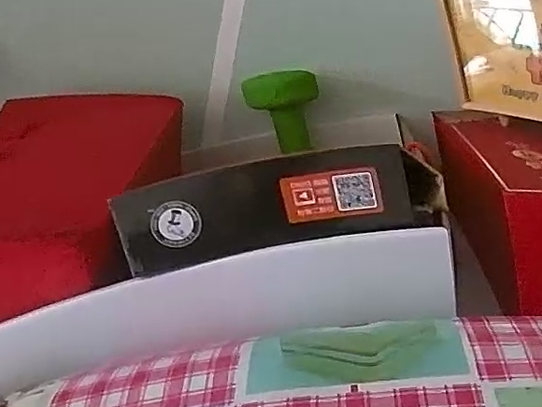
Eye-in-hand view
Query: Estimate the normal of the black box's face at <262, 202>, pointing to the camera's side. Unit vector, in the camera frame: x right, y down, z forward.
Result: (-0.02, 0.05, -1.00)
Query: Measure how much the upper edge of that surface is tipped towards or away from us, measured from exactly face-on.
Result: Towards us by 3°.
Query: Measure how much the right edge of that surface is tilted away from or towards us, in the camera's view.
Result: Towards us by 2°.
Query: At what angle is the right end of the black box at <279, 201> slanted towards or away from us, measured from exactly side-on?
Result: Towards us by 1°.
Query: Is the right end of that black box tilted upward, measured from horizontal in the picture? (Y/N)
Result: Y
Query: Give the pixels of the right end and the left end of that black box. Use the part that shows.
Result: <441, 183> and <120, 240>
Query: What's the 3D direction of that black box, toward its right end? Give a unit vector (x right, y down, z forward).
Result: (0.98, -0.22, -0.03)
